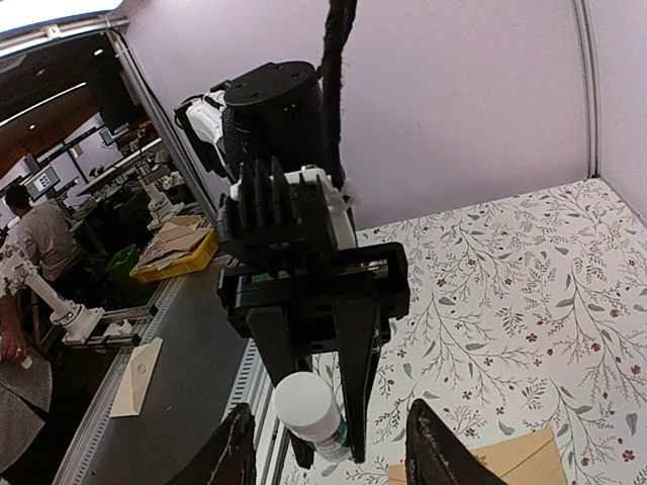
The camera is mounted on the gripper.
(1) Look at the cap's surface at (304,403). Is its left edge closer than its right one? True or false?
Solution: false
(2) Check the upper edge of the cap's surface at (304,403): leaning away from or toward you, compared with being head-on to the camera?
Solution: away
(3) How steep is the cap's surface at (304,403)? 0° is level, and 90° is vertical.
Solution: 20°
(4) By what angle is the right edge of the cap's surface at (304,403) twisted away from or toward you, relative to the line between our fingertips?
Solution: toward by 10°
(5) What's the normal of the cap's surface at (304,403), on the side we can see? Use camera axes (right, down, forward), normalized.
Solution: [-0.19, -0.60, -0.78]
